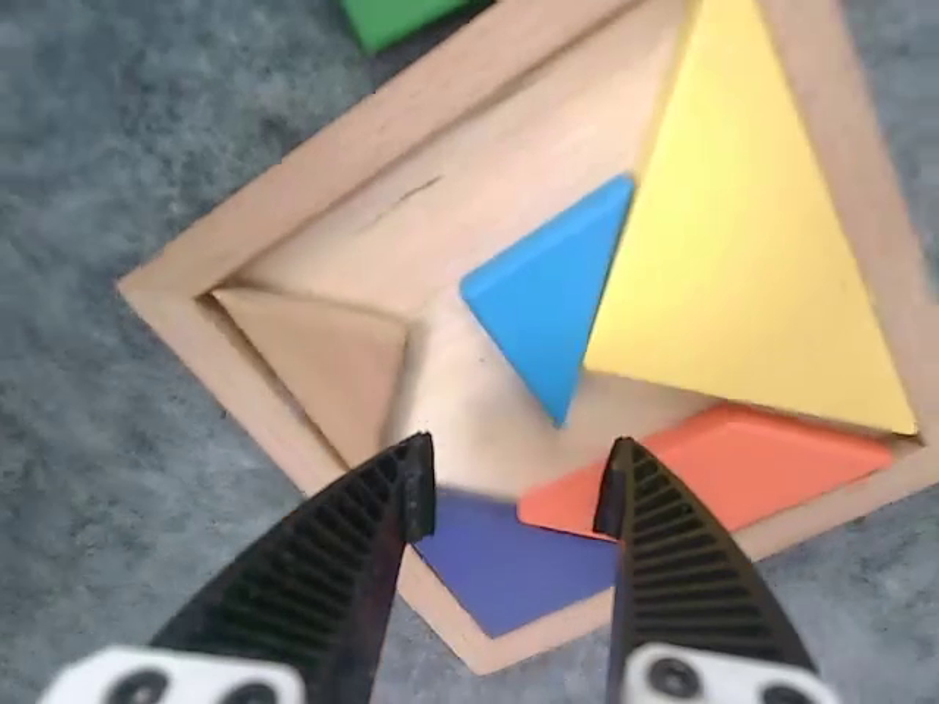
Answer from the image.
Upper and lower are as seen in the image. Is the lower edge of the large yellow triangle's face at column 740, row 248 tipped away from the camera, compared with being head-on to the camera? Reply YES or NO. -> YES
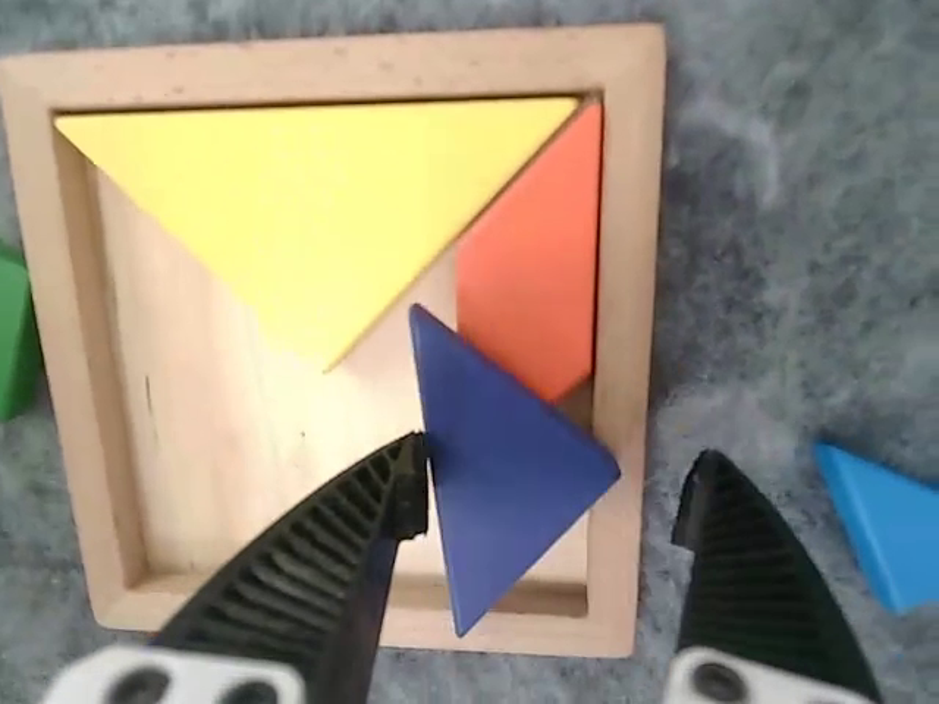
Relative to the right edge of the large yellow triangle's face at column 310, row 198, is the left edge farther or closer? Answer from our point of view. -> farther
